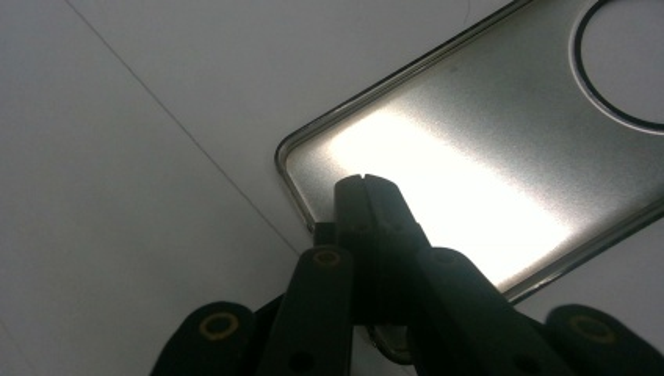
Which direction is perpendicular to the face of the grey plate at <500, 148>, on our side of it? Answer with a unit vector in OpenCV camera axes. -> x=-0.08, y=-0.18, z=-0.98
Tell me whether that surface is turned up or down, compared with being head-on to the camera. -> up
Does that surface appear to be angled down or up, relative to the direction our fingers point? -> up
